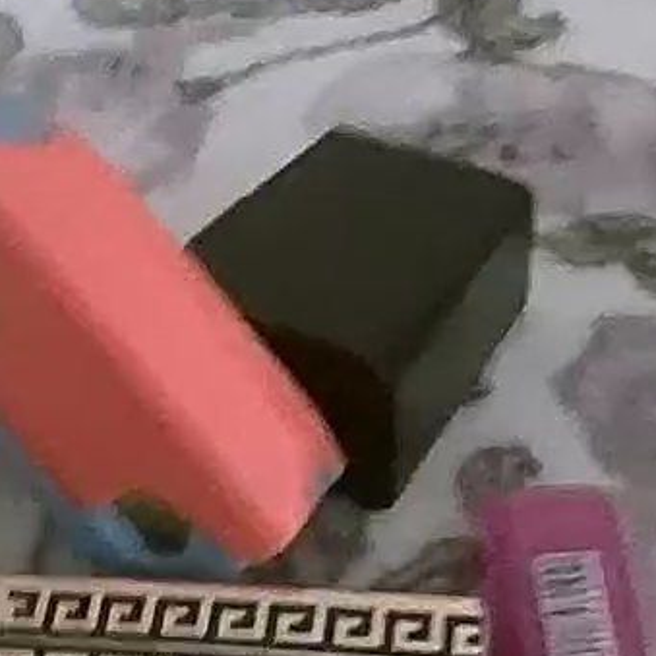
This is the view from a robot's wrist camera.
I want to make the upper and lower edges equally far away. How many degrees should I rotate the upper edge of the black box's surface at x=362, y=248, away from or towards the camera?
Turn it towards the camera by 54°.
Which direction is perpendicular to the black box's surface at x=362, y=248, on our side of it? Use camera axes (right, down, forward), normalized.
[-0.01, -0.77, -0.64]
